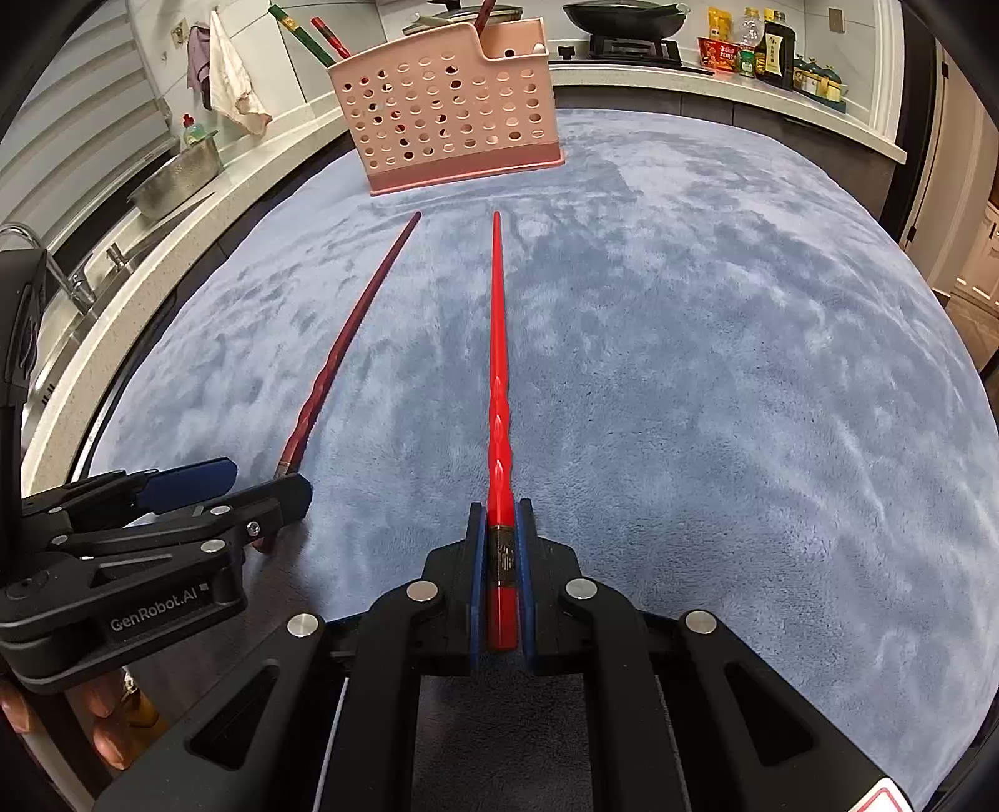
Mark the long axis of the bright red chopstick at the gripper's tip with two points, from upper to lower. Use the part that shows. (496, 212) and (503, 651)
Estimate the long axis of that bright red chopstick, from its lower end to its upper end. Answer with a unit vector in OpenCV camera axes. [-0.01, -0.81, 0.58]
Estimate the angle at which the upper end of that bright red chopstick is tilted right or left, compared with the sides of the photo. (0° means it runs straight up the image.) Left by 1 degree
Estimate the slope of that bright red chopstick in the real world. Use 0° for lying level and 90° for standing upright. 1 degree
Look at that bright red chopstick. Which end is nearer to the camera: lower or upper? Lower
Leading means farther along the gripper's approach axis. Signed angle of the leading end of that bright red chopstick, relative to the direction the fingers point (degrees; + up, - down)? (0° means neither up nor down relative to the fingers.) 41
